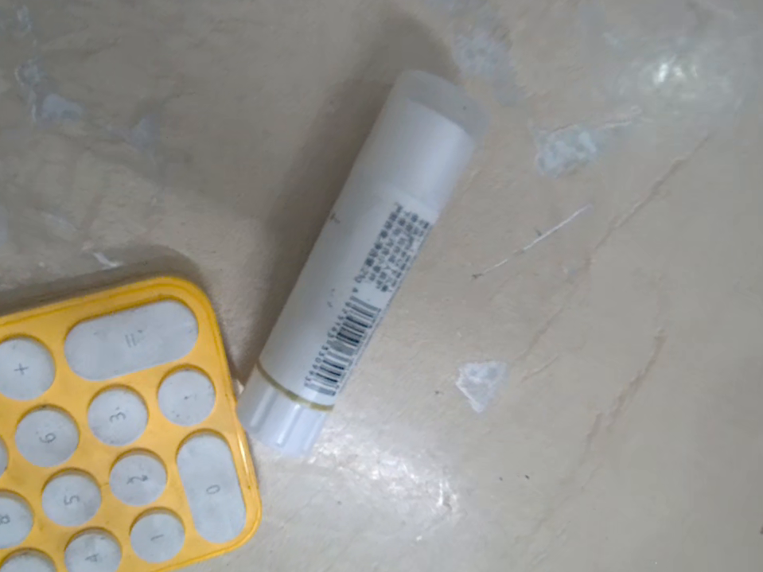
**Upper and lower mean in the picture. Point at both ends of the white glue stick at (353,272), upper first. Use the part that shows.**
(453,84) and (262,445)

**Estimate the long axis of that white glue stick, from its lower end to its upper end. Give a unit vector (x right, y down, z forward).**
x=0.50, y=-0.86, z=-0.08

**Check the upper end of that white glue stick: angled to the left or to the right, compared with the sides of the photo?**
Right.

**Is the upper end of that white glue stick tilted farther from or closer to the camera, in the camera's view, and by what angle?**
Closer by 6°.

